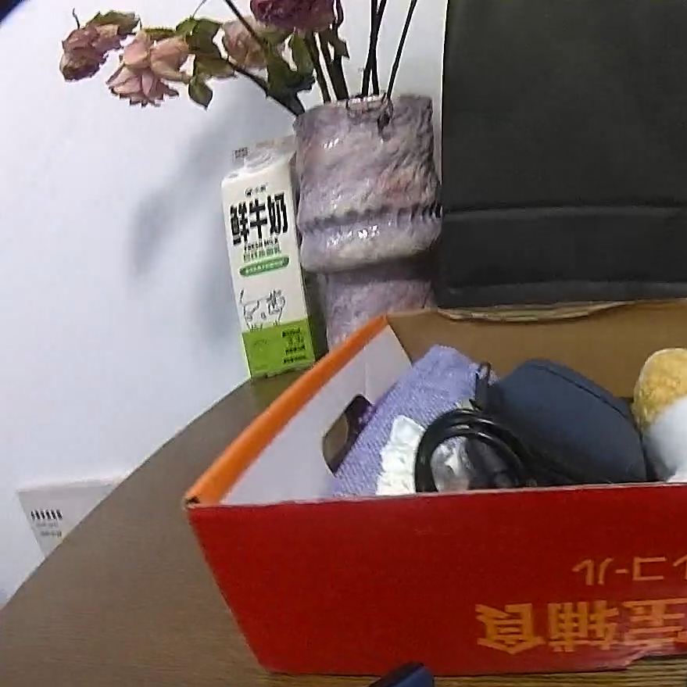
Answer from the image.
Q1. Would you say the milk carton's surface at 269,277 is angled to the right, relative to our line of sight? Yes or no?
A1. no

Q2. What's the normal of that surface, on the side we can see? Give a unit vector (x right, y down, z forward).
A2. x=-0.17, y=0.23, z=-0.96

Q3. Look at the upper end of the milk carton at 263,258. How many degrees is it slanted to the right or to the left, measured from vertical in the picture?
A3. left by 6 deg

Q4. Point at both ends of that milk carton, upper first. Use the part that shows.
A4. 254,144 and 280,372

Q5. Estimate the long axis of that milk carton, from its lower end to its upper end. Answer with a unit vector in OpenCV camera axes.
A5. x=-0.17, y=-0.96, z=-0.20

